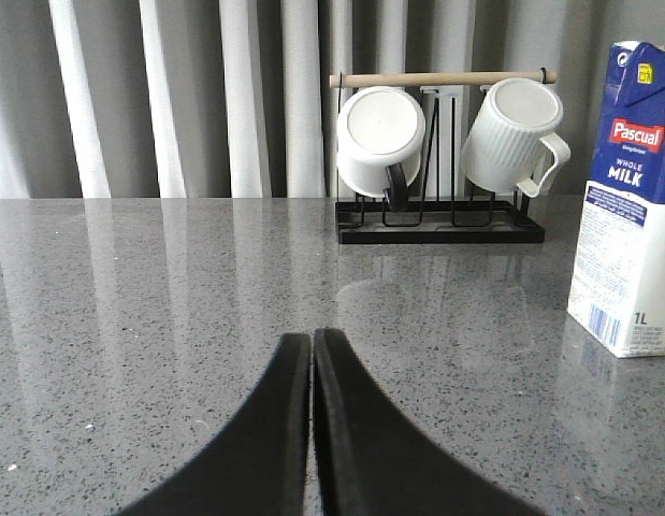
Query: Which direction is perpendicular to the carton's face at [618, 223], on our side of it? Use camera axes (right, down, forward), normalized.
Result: x=-0.99, y=0.01, z=-0.14
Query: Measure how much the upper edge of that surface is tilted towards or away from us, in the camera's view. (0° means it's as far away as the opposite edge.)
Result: 0 deg.
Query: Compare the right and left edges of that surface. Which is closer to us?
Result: Right.
